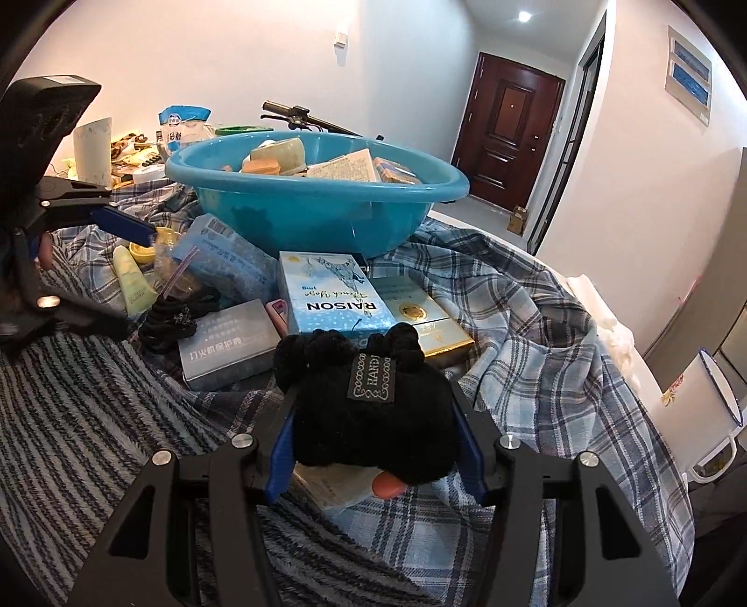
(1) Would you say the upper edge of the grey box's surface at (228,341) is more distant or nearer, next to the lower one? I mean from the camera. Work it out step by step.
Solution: Normal (right, down, forward): (0.22, -0.74, -0.63)
Result: More distant.
